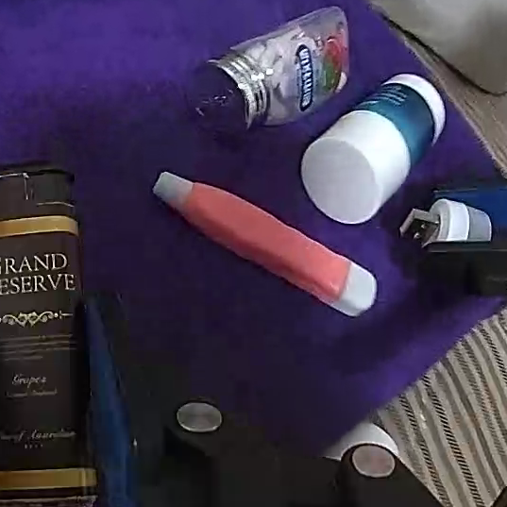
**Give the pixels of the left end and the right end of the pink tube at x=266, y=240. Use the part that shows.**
x=157, y=180 and x=373, y=301

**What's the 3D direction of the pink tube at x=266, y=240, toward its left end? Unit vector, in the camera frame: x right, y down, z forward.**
(-0.86, -0.47, -0.21)

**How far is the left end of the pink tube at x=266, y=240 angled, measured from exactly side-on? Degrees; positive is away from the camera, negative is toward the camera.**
-13

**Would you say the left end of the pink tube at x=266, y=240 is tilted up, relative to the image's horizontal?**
yes

